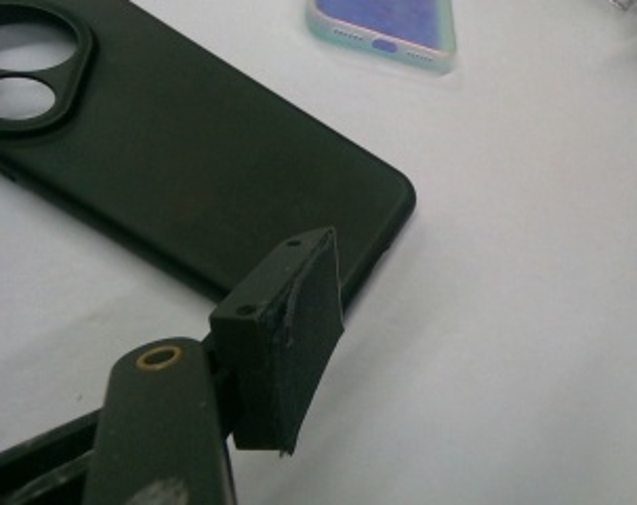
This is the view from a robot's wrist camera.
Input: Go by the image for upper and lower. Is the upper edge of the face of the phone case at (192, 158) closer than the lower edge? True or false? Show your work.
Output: Normal (right, down, forward): (0.14, -0.46, -0.88)
Result: False
